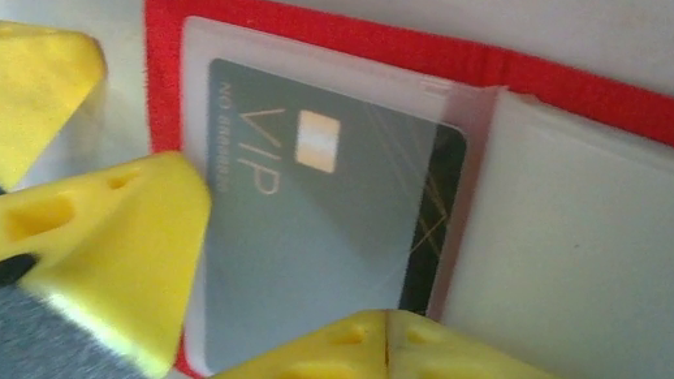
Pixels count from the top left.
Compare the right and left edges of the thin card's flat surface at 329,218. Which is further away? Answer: the left edge
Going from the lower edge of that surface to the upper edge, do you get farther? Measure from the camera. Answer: no
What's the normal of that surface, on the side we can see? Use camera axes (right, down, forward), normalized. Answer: [-0.50, 0.37, -0.78]
